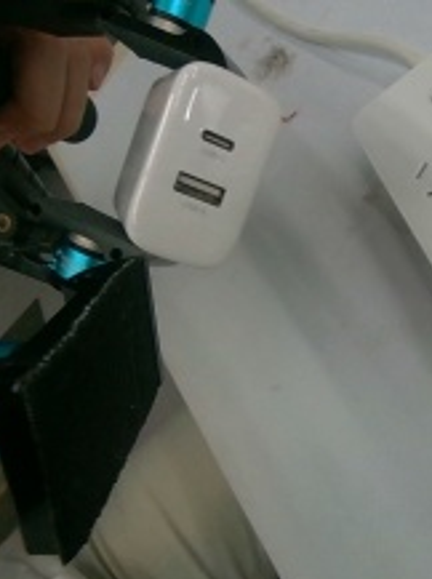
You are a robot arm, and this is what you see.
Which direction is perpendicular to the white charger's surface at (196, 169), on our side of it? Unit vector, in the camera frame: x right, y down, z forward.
(0.15, 0.24, -0.96)

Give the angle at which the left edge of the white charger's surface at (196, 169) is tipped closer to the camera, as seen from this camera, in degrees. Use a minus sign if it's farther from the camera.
7

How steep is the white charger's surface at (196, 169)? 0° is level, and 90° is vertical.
64 degrees

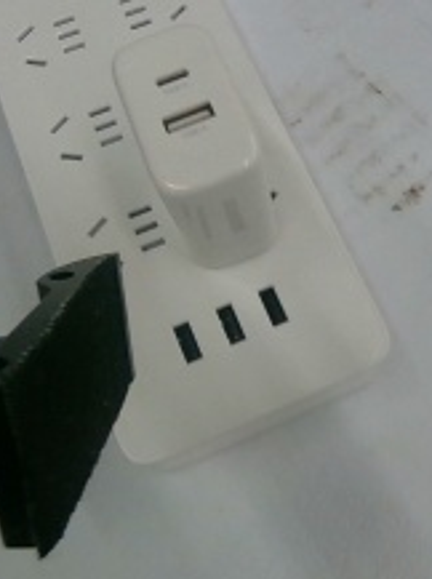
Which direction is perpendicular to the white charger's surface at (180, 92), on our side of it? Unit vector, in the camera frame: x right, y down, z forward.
(-0.15, -0.28, -0.95)

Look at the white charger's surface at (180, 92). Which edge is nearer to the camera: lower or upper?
Lower

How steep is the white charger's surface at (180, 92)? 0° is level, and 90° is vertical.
4 degrees

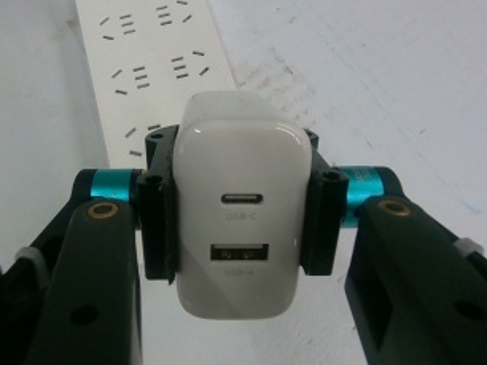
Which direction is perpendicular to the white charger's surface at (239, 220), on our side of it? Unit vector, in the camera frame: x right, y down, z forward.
(0.11, 0.37, -0.92)

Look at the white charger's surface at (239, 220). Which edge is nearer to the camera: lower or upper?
Upper

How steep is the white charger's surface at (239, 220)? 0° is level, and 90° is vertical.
37 degrees

